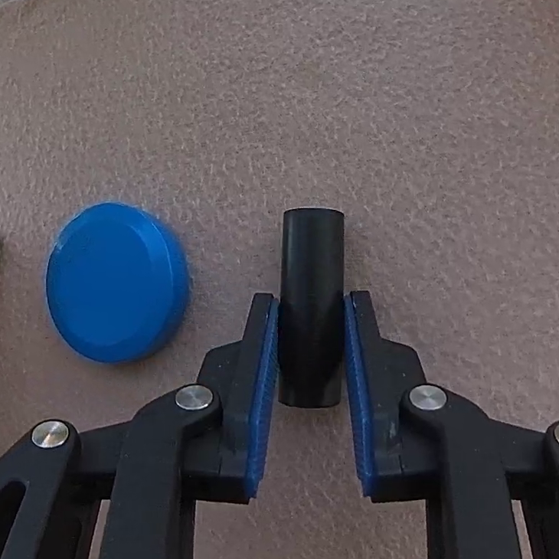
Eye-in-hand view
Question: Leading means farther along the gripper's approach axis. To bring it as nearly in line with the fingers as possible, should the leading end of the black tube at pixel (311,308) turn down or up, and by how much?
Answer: turn it down by 64 deg

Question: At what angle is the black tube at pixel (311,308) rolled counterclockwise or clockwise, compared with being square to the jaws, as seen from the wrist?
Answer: counterclockwise by 1 deg

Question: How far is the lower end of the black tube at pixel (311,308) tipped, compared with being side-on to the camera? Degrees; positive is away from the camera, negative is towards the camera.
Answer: 4

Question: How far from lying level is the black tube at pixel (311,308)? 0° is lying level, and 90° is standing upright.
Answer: 5 deg

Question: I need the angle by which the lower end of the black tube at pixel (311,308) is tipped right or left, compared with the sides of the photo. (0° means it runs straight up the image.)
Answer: right by 1 deg

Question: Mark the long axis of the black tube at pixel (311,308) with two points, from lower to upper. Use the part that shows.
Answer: (313,408) and (309,207)

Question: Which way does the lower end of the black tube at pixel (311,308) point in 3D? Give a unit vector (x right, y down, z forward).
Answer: [0.01, 1.00, 0.00]

